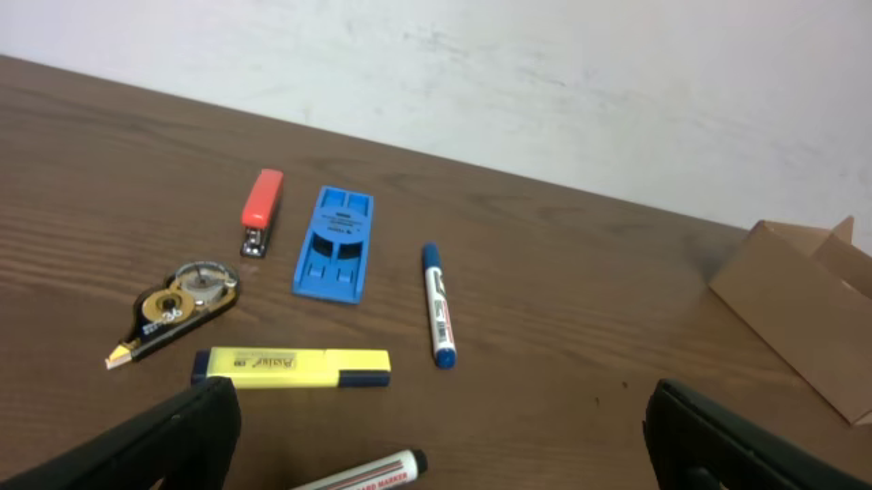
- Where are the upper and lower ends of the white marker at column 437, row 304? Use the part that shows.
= column 428, row 243 and column 447, row 368
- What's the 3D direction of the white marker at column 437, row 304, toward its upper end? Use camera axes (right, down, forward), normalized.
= (-0.10, -0.59, 0.80)
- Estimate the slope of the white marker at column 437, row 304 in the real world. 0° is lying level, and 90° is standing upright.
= 0 deg
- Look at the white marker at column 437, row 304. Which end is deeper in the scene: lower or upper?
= upper
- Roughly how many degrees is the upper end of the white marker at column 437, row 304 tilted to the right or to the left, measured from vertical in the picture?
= 8 deg left
